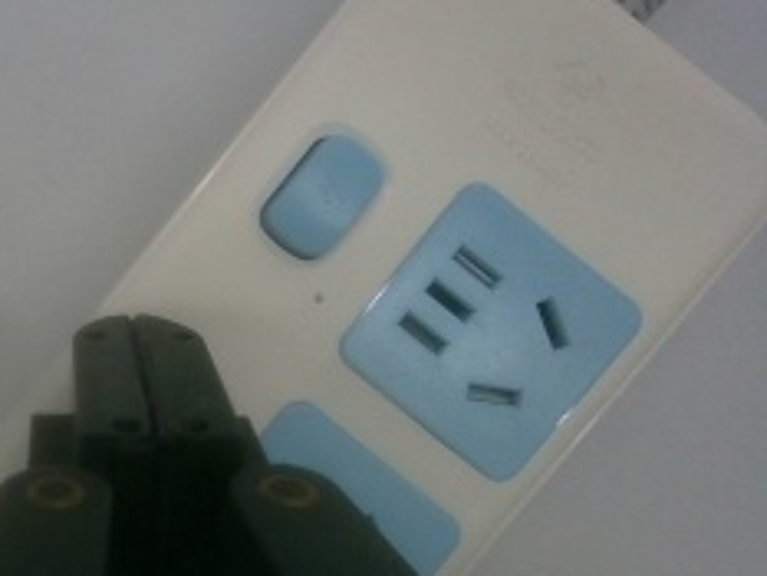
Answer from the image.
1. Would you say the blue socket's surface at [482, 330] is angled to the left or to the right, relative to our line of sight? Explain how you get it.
Normal (right, down, forward): (0.37, -0.03, -0.93)
Result: Right
